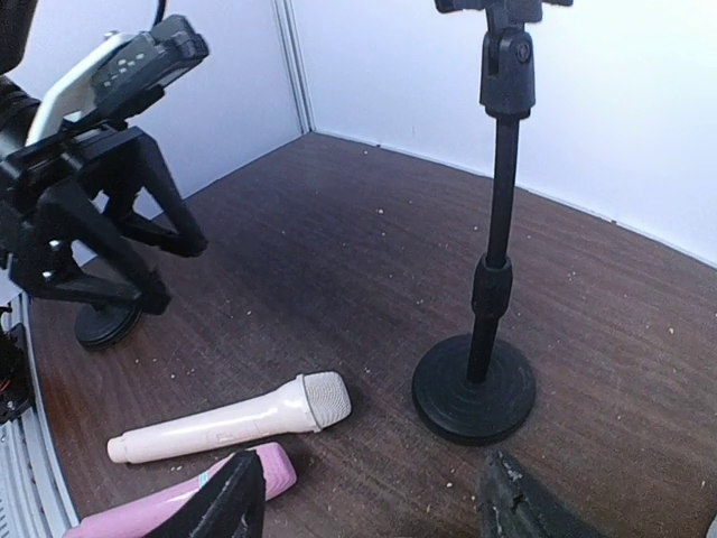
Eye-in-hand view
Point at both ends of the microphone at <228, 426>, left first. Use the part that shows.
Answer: <108, 454> and <347, 391>
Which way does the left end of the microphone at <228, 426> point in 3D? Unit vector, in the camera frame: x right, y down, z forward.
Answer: x=-0.94, y=0.33, z=-0.04
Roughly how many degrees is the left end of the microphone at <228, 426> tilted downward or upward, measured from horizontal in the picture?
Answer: Downward by 15 deg
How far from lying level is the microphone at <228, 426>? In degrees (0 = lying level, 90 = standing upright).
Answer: 6 deg
